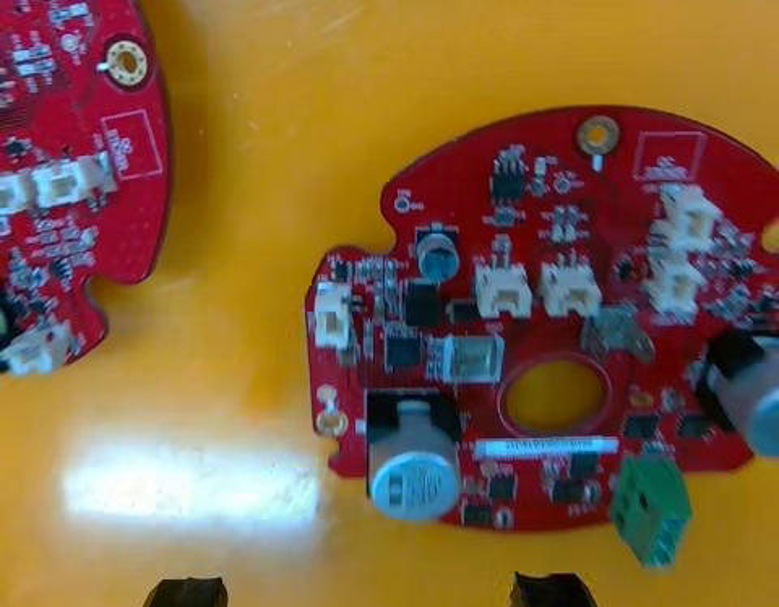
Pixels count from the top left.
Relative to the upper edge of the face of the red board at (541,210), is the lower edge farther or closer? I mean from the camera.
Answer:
farther
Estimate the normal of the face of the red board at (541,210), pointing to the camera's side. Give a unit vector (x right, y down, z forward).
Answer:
(0.04, 0.51, -0.86)
